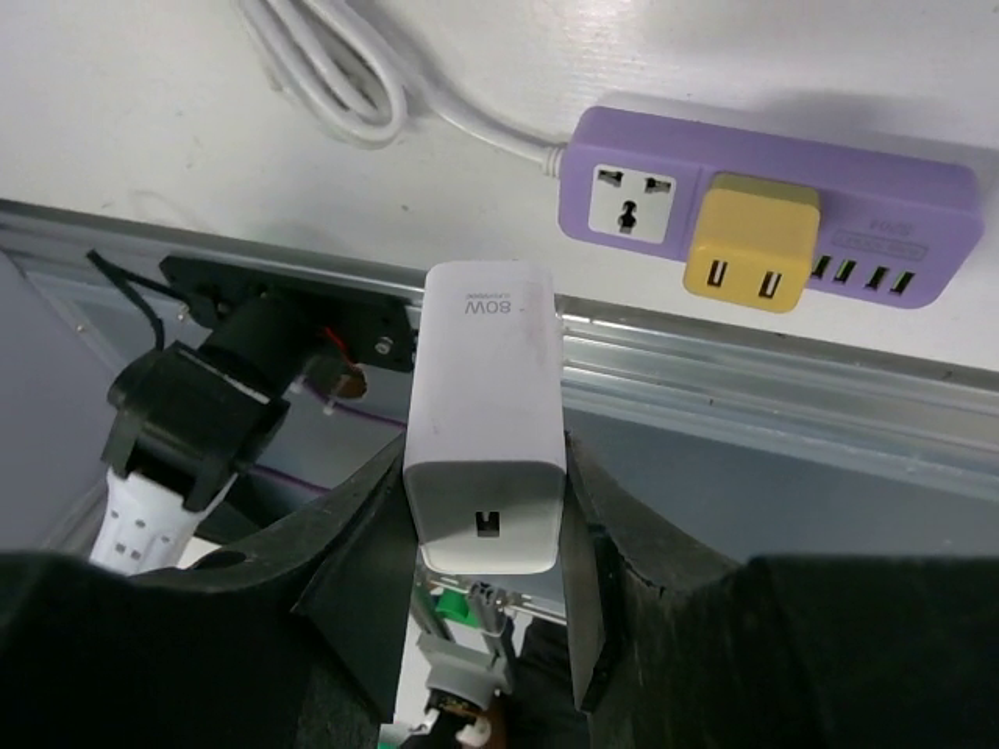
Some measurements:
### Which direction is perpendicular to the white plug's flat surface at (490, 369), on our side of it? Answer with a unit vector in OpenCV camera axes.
[-0.06, -0.59, -0.80]

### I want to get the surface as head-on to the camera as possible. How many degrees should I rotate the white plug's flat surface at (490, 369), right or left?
turn it 5° right

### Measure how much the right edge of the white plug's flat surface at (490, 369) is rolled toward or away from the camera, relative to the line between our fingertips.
2° toward

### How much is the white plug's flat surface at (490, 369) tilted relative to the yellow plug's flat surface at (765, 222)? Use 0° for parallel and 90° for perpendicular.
1°

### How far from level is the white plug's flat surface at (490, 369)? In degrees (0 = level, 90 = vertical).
87°

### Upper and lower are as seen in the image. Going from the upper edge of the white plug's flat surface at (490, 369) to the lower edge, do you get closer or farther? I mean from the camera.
closer

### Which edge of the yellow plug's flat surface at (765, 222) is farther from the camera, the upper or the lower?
upper

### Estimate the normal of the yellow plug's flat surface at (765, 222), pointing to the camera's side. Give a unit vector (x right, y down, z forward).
[-0.05, -0.60, -0.80]

